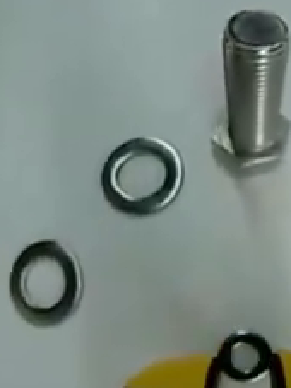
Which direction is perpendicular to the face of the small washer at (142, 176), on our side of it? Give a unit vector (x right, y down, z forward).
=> x=-0.25, y=-0.37, z=-0.89
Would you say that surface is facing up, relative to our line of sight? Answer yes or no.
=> Yes.
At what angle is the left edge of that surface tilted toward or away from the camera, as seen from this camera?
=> 16° away from the camera.
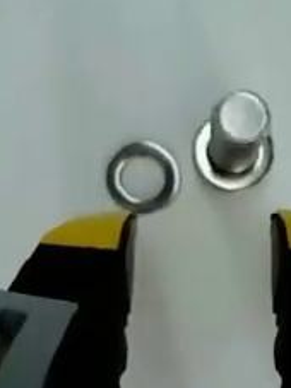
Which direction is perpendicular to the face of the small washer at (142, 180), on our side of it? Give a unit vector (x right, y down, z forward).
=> x=-0.17, y=-0.10, z=-0.98
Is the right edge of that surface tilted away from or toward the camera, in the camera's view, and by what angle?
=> 10° toward the camera.
